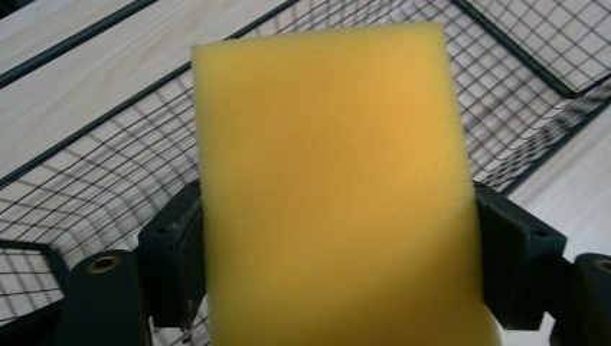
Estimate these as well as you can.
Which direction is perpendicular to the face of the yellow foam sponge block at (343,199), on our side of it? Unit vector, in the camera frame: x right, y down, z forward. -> (0.03, -0.08, -1.00)
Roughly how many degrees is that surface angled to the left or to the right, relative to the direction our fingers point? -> right by 2 deg
